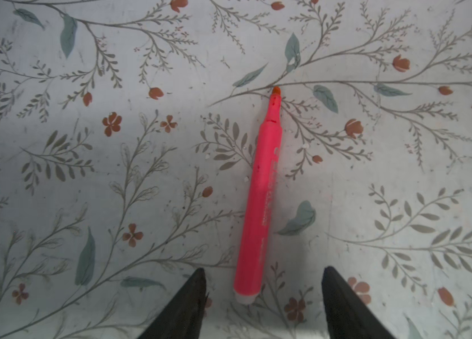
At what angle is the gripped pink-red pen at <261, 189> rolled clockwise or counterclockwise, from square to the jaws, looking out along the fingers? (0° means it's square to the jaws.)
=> CW by 12°.
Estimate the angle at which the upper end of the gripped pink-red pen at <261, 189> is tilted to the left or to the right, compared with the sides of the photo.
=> Right by 9°.
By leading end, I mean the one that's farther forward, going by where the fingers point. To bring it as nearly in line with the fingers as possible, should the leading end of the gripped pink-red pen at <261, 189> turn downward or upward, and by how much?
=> Turn it down by 55°.
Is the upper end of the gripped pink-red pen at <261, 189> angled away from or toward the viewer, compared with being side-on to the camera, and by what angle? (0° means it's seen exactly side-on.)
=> Away by 4°.
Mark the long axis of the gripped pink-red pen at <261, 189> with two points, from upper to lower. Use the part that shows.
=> <277, 86> and <243, 304>
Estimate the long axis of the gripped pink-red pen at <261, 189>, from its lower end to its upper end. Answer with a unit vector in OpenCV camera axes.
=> x=0.18, y=-0.98, z=0.12
